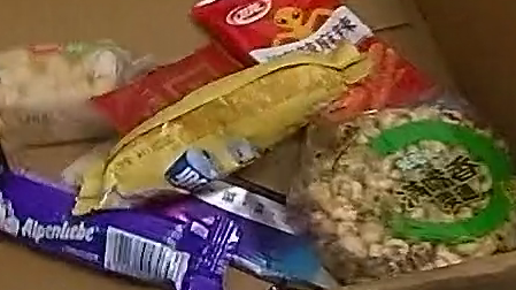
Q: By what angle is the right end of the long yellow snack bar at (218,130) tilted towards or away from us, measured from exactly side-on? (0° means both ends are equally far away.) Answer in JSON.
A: {"direction": "towards", "degrees": 6}
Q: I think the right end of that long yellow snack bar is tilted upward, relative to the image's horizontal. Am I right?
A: yes
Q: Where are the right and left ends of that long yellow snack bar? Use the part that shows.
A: (366,52) and (69,204)
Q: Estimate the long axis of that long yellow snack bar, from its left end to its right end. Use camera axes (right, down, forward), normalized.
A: [0.89, -0.46, -0.06]
